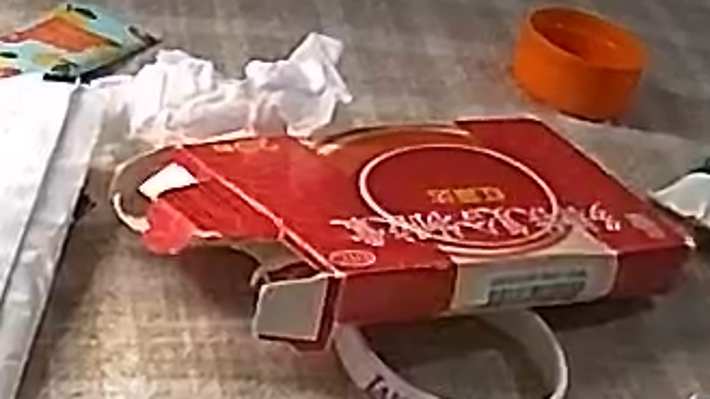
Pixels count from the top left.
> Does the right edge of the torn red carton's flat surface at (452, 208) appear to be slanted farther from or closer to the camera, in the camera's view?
Farther from the camera
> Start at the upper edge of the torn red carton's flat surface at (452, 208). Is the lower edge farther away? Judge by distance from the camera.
No
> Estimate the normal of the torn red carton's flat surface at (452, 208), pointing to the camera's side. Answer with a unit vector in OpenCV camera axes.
(0.25, -0.87, -0.41)
